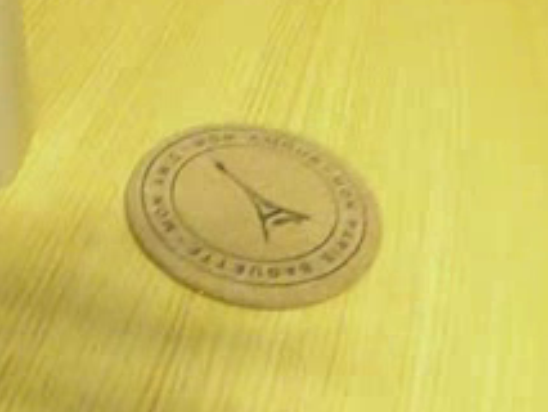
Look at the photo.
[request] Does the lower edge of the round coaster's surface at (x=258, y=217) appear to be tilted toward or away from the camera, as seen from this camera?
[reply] Toward
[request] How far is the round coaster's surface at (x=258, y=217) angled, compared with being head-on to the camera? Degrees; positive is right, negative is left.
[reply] 12
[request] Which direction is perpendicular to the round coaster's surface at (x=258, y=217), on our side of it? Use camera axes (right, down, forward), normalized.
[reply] (0.17, -0.70, -0.70)
